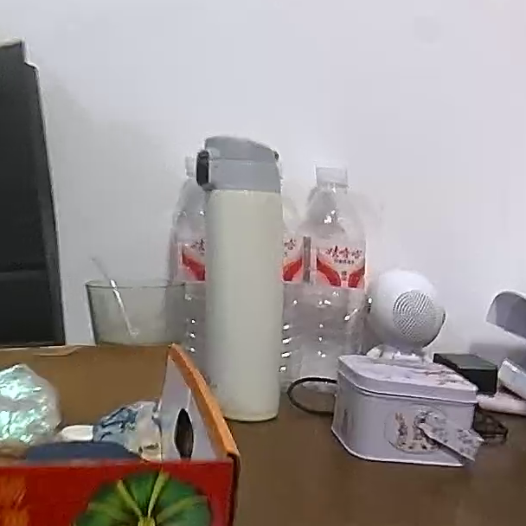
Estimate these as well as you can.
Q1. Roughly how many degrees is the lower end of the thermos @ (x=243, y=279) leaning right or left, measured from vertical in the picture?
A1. 0°

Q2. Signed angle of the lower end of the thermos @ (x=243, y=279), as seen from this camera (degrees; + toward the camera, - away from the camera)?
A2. -6

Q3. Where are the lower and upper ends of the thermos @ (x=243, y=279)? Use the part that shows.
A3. (x=238, y=421) and (x=240, y=137)

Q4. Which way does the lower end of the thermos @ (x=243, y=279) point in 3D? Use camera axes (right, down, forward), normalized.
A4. x=-0.05, y=1.00, z=0.08

